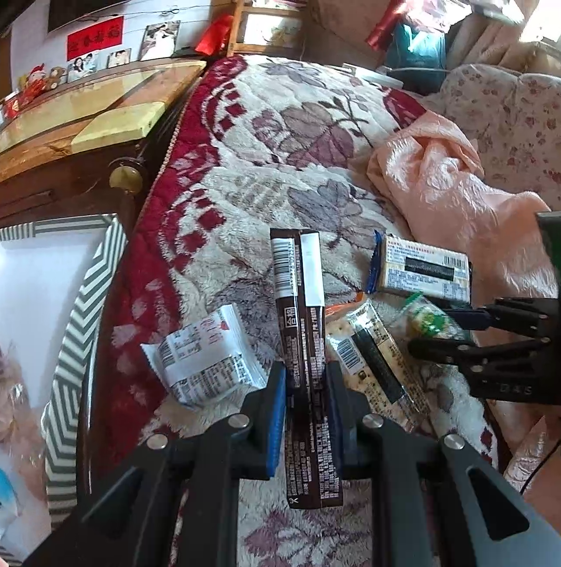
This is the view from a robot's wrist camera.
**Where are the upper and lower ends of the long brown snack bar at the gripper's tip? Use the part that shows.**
(296, 226) and (312, 509)

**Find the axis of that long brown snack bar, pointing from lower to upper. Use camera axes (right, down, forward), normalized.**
[-0.03, -0.94, 0.34]

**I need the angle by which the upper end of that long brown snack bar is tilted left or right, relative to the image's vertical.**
Left by 3 deg.

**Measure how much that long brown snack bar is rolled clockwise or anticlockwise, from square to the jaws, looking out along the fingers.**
Anticlockwise by 4 deg.

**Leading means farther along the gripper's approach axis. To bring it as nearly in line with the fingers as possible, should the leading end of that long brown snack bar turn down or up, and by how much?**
Turn it down by 59 deg.

